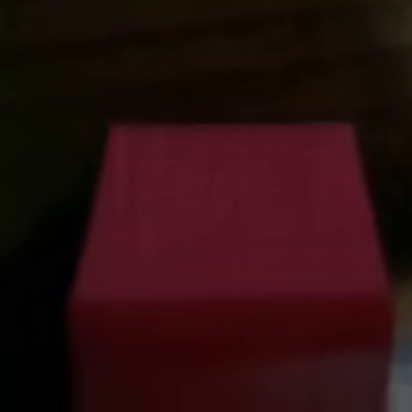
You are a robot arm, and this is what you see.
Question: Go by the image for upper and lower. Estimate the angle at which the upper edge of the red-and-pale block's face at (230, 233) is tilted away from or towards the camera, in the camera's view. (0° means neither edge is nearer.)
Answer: 49 degrees away from the camera

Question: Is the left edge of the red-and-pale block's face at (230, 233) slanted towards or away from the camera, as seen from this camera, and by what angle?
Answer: 2 degrees towards the camera

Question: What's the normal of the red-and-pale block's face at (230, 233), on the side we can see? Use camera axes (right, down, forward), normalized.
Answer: [0.01, -0.77, -0.63]

